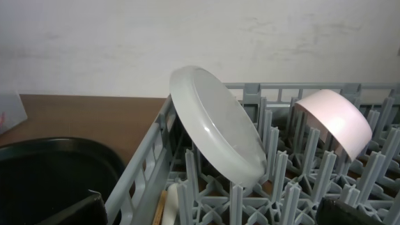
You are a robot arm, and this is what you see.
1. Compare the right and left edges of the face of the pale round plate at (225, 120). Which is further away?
Right.
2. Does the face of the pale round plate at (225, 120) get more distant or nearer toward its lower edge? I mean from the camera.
Nearer.
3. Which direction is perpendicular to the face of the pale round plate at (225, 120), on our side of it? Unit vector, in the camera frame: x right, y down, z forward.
(0.75, -0.55, -0.37)
